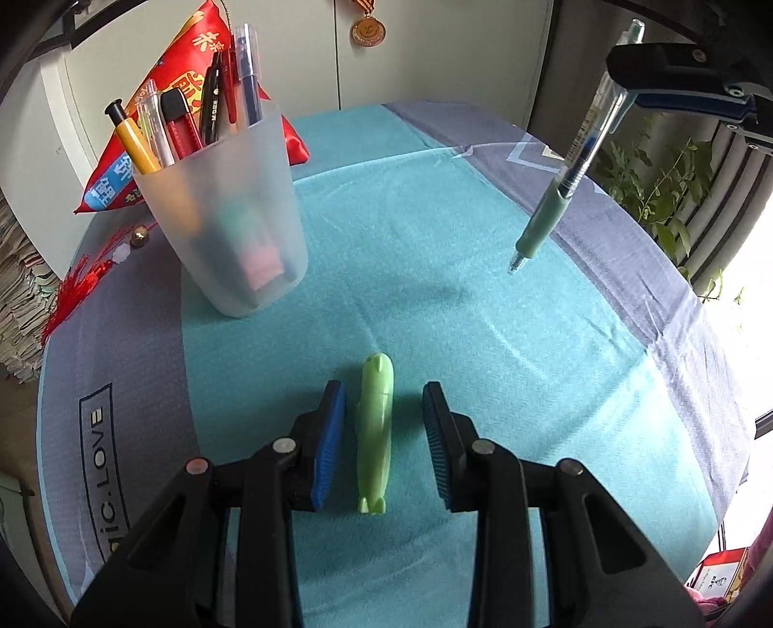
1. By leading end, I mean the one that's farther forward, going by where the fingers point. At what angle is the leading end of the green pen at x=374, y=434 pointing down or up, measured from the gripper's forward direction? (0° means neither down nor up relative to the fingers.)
up by 44 degrees
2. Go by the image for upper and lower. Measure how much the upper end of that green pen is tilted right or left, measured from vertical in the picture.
right by 3 degrees
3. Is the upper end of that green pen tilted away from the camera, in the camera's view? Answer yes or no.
yes
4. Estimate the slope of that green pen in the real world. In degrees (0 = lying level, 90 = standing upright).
2 degrees
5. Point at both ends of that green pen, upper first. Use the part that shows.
x=379, y=352 and x=370, y=514
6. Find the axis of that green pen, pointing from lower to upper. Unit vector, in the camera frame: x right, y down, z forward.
[0.05, -0.86, 0.51]
